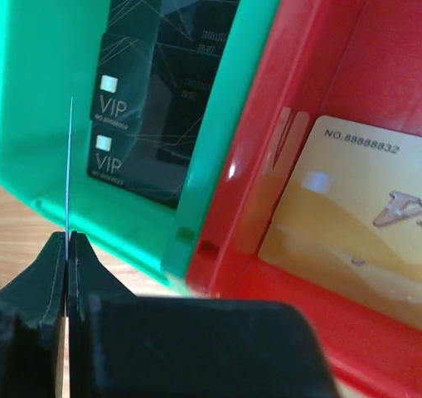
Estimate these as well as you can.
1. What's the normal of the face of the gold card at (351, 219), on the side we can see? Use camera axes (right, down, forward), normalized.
[-0.34, 0.22, -0.91]
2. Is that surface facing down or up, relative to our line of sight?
down
